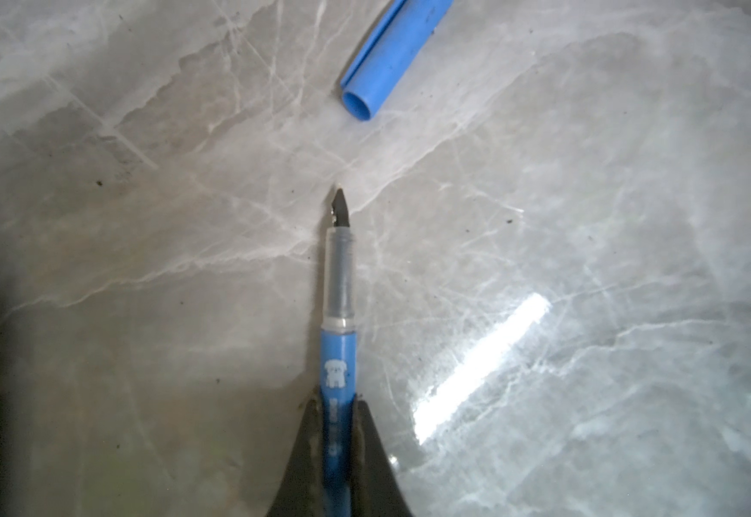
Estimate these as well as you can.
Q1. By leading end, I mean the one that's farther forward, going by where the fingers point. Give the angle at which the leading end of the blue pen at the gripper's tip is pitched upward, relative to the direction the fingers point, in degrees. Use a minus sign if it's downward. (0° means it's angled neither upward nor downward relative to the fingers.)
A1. 51

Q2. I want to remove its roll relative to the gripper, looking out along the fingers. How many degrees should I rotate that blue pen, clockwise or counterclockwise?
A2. turn it CCW by 2 degrees

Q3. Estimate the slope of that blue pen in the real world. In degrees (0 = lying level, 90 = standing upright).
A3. 9 degrees

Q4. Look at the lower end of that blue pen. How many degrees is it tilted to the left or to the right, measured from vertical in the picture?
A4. left by 1 degree

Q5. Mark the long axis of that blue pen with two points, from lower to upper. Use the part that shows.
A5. (336, 516) and (339, 188)

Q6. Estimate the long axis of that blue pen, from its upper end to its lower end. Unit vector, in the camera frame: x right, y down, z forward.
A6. x=0.02, y=0.98, z=-0.21

